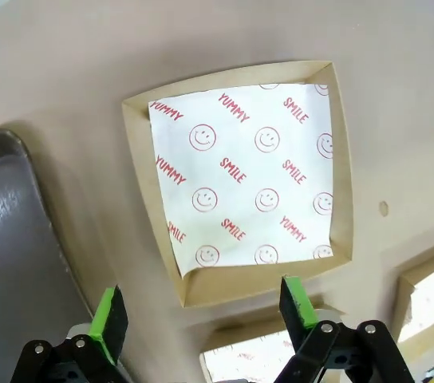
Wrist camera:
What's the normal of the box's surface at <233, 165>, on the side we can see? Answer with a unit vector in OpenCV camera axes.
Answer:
x=0.09, y=0.26, z=-0.96
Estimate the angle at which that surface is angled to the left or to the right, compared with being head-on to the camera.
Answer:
Right by 8 deg.
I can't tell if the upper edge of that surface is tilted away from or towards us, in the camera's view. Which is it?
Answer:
Towards.
